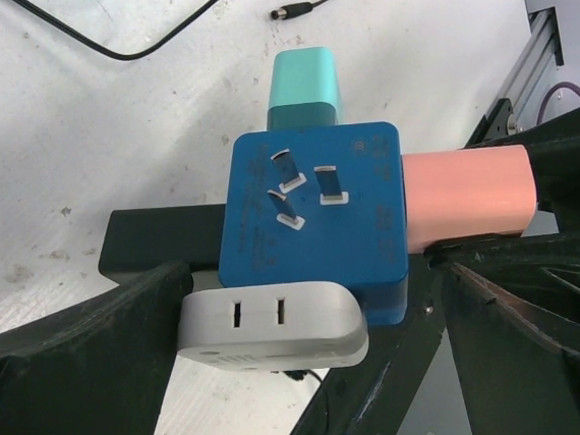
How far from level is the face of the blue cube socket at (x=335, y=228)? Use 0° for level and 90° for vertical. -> 60°
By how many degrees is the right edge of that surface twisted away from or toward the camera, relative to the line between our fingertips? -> toward the camera by 5°
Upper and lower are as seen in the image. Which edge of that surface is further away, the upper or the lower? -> the upper edge
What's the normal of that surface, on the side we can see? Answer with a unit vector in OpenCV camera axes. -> x=-0.17, y=-0.44, z=-0.88
